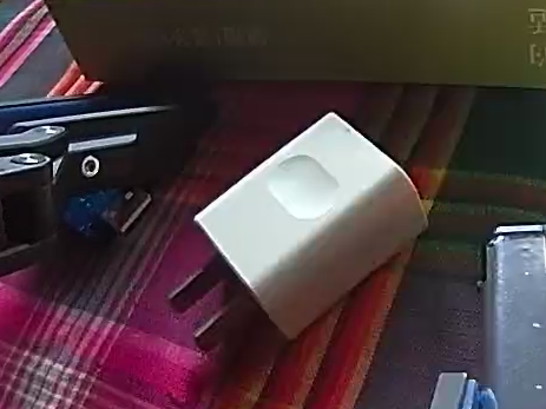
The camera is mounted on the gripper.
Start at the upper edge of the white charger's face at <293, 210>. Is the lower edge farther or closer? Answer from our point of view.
Closer.
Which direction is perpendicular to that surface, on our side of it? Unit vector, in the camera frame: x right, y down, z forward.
[-0.37, -0.60, -0.71]
